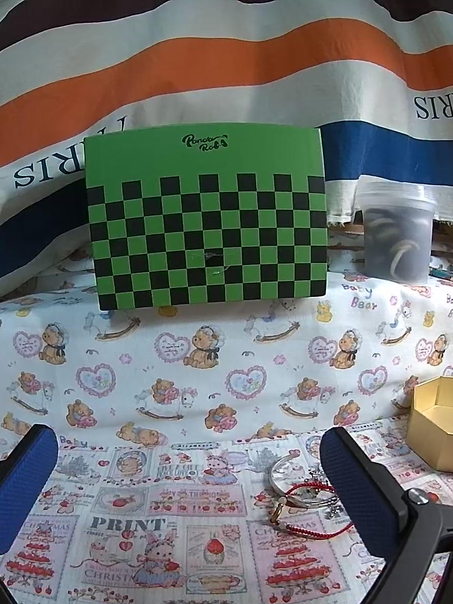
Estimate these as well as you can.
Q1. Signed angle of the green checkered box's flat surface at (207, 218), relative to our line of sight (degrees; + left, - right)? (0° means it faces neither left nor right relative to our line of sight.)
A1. -5

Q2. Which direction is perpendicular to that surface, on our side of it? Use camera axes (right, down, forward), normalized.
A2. [0.14, 0.25, -0.96]

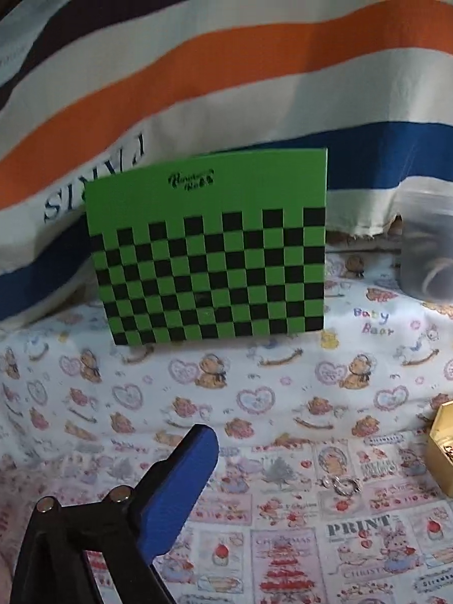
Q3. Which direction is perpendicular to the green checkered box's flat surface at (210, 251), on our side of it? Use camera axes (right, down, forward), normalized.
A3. [-0.13, 0.40, -0.91]

